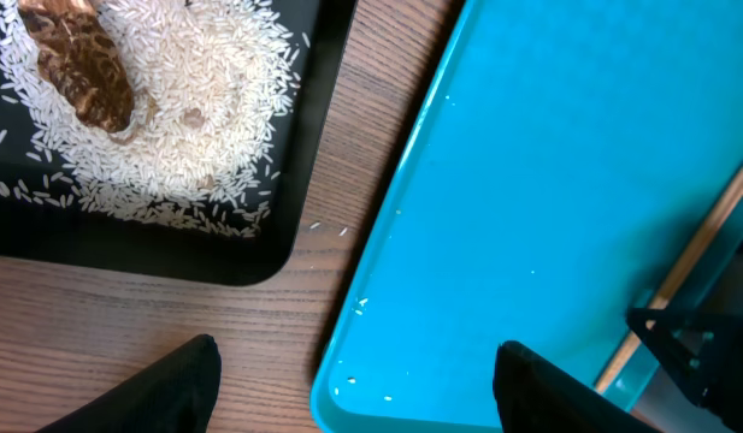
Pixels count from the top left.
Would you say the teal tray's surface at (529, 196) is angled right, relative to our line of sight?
Yes.
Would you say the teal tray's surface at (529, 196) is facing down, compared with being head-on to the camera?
Yes.
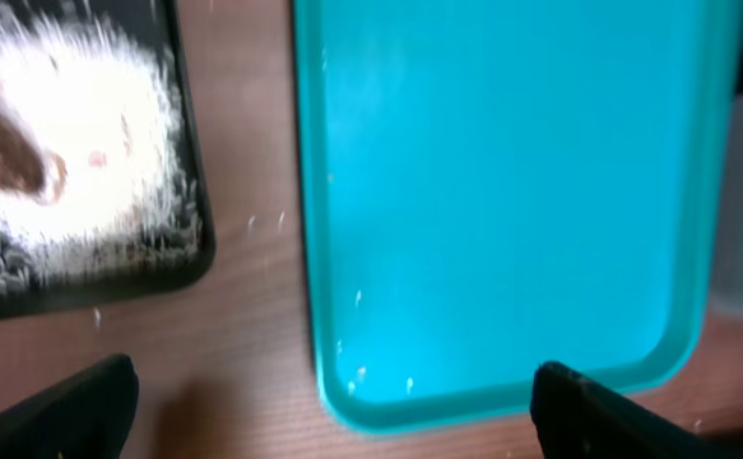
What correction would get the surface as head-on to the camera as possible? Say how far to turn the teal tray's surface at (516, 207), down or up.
Turn it up by 8°.
